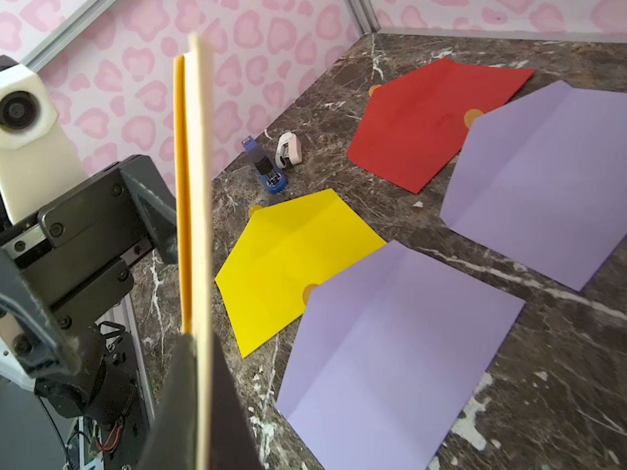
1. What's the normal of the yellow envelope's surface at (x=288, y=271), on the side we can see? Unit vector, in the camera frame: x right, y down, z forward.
x=-0.38, y=-0.55, z=-0.74
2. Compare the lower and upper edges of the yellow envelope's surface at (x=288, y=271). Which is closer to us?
lower
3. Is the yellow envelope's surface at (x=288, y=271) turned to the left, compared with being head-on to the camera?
yes
